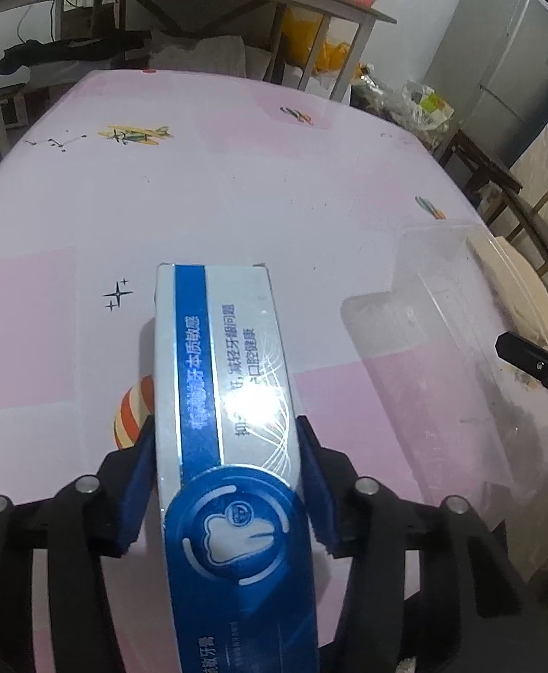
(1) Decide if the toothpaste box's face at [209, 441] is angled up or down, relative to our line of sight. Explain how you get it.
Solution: Normal (right, down, forward): [0.23, -0.48, -0.84]
Result: Up
